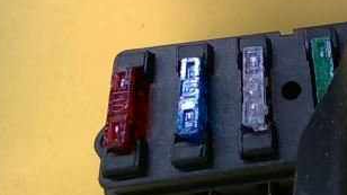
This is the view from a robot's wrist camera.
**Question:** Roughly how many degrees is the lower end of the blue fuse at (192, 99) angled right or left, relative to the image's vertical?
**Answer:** left by 1 degree

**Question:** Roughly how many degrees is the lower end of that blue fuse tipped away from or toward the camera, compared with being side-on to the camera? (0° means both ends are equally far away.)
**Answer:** toward by 28 degrees

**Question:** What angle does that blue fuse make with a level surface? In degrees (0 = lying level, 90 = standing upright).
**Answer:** 7 degrees

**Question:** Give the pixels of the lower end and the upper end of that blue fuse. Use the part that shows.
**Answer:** (191, 143) and (192, 57)

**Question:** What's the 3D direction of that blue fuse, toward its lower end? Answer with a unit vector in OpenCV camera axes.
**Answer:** (0.00, 0.88, -0.48)

